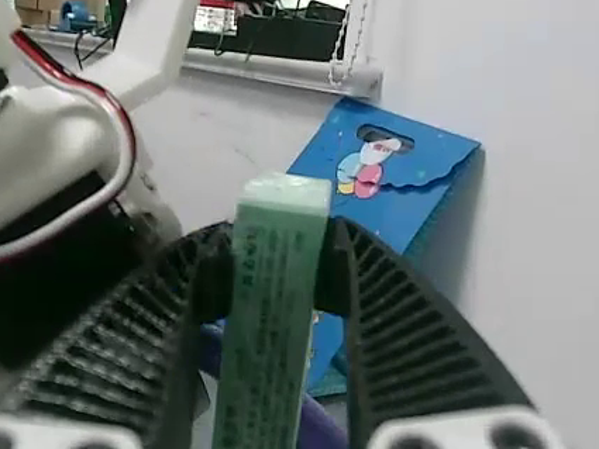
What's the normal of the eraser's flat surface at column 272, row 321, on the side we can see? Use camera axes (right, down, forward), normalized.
(-0.02, 0.35, -0.94)
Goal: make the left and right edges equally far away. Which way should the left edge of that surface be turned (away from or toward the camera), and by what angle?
turn it 3° toward the camera
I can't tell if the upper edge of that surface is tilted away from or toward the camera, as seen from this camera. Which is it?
toward
